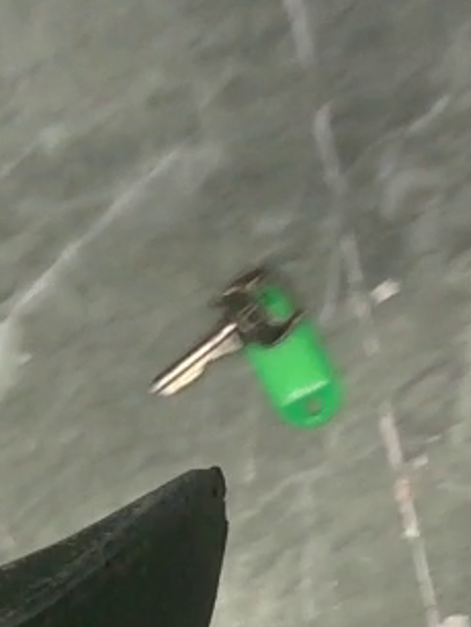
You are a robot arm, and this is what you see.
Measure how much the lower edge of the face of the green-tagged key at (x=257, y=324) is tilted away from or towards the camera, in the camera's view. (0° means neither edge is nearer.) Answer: 0°
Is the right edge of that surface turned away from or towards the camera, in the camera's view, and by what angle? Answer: 1° towards
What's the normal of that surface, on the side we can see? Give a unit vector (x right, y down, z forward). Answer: (-0.03, -0.02, -1.00)
